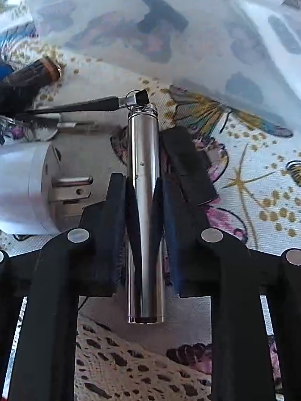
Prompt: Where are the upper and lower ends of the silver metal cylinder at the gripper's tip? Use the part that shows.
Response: (142, 104) and (145, 323)

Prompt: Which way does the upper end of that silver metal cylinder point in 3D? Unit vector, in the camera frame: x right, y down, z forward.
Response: (-0.02, -0.96, 0.29)

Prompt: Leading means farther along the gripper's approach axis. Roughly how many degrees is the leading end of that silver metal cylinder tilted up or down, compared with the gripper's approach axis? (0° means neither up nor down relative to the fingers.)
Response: Up by 41 deg

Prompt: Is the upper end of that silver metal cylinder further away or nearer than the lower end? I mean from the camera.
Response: Further away

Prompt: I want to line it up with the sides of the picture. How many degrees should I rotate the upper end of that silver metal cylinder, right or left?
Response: Turn it right by 1 deg

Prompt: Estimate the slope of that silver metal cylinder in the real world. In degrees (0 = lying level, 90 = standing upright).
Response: 4 deg

